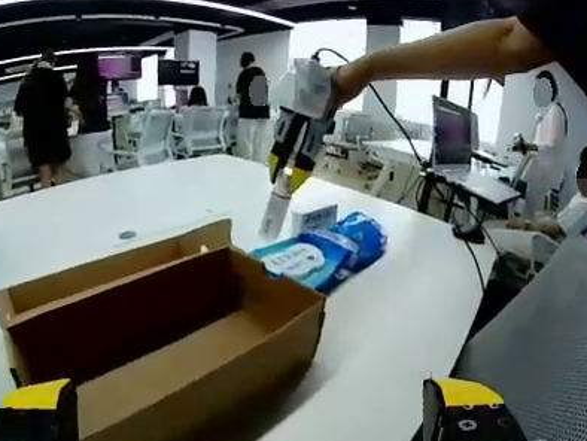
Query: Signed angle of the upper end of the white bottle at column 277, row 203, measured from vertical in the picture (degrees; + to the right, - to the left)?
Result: 16
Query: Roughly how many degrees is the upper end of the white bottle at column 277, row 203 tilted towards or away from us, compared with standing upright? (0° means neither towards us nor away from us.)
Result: 0 degrees
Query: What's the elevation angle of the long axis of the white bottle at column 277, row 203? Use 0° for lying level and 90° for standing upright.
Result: 79 degrees
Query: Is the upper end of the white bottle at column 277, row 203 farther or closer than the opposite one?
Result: closer
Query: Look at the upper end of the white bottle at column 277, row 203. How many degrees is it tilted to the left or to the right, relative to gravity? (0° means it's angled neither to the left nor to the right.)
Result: 11 degrees right
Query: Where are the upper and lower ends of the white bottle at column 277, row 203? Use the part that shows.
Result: column 288, row 168 and column 267, row 239
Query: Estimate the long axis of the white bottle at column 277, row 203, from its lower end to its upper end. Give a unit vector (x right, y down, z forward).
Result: x=0.29, y=-0.89, z=-0.36
